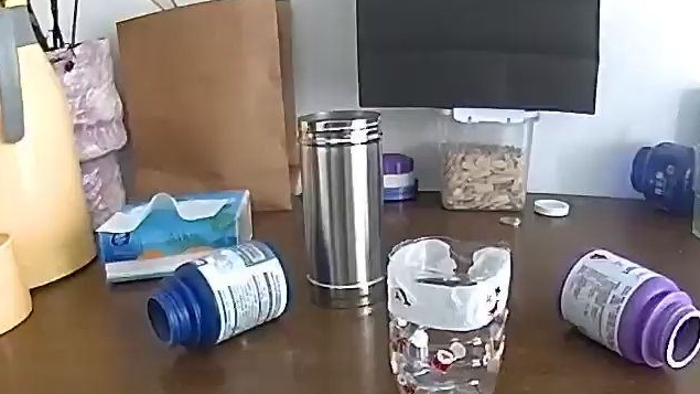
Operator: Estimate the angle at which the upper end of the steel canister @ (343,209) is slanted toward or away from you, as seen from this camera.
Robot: 14 degrees toward me
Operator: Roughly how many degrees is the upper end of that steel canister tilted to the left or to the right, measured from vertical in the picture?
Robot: 4 degrees to the left
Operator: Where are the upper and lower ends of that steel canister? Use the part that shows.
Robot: (336,110) and (350,307)
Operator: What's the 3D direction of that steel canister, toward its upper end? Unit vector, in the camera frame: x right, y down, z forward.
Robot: (-0.07, -0.97, -0.21)
